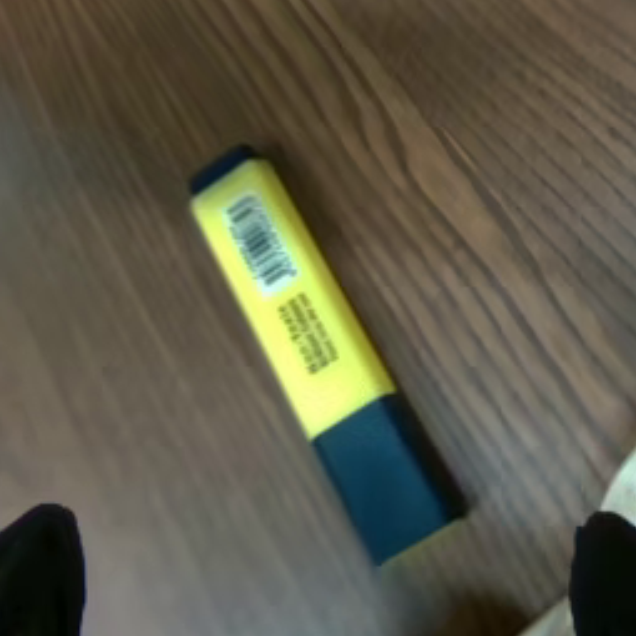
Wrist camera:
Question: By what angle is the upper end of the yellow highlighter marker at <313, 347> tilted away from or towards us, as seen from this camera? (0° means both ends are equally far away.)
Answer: away from us by 18 degrees

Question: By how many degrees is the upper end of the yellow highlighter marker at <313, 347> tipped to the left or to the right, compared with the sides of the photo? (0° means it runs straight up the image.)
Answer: to the left by 29 degrees

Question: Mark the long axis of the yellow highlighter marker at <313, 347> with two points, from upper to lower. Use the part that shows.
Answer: <211, 161> and <420, 540>

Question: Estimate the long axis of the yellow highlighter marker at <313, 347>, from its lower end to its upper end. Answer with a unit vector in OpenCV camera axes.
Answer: [-0.47, -0.82, 0.32]

